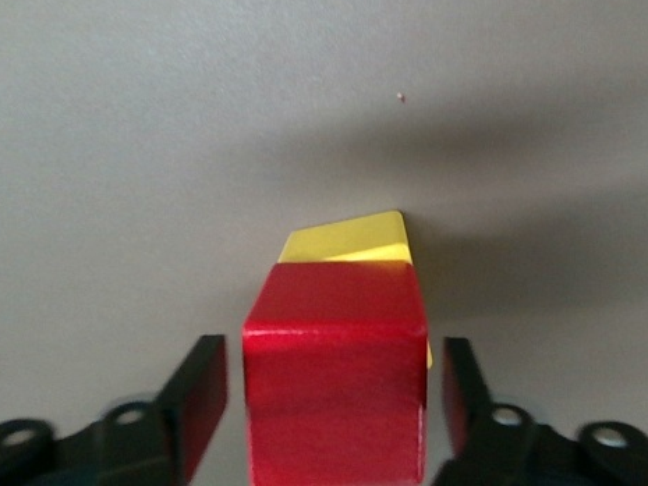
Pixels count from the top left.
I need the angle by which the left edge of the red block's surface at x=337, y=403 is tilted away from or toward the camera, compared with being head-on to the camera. 4 degrees away from the camera
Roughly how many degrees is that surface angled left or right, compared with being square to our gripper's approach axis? 0 degrees
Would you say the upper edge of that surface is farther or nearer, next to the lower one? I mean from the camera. nearer
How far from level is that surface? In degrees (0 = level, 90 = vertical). 1 degree
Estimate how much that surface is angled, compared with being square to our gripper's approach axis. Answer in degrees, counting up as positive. -5
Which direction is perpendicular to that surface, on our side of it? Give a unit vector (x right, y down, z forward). (-0.08, 0.32, -0.94)
